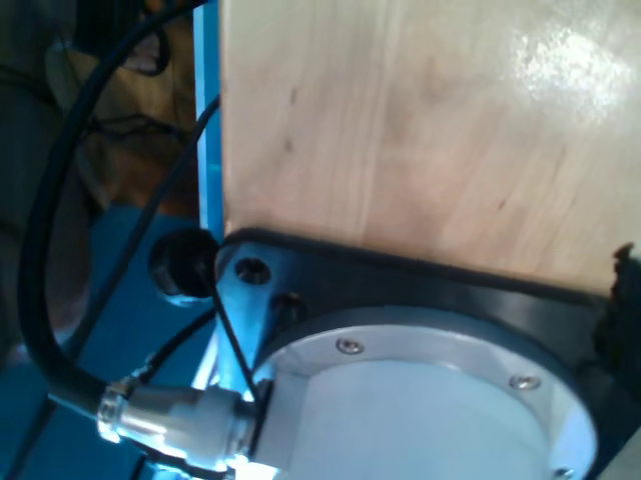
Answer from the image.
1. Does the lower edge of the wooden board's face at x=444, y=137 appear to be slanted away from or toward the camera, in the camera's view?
Away.
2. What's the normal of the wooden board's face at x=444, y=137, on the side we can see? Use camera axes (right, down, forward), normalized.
[-0.18, 0.64, -0.75]
